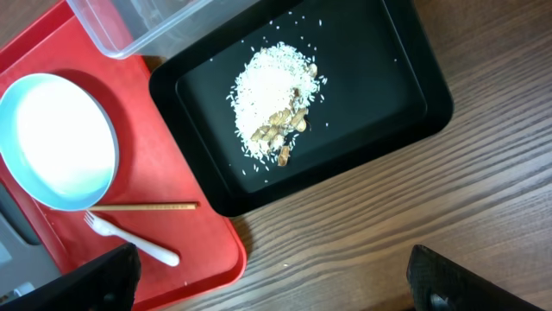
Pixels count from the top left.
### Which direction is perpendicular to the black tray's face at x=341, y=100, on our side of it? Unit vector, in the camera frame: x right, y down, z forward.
(-0.18, 0.22, -0.96)

